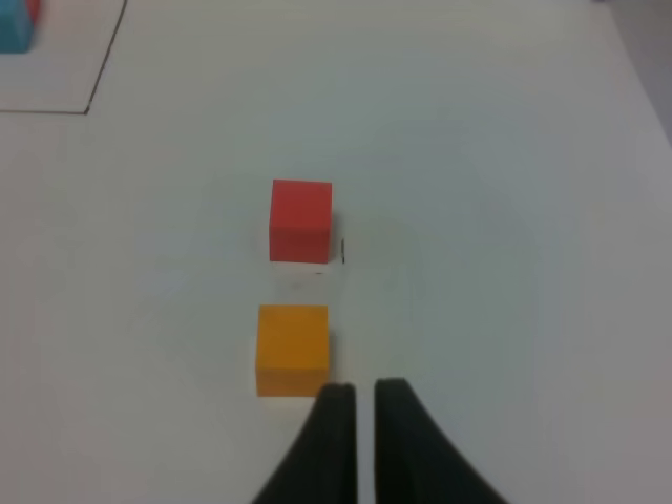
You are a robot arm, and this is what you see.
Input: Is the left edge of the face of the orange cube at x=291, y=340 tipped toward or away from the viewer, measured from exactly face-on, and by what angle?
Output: toward the viewer by 1 deg
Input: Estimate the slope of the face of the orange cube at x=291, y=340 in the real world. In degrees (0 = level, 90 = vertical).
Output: 1 deg
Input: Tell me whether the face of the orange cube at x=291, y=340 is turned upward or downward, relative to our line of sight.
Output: upward
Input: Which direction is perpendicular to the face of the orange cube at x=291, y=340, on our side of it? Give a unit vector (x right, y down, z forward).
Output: (0.08, -0.60, -0.80)
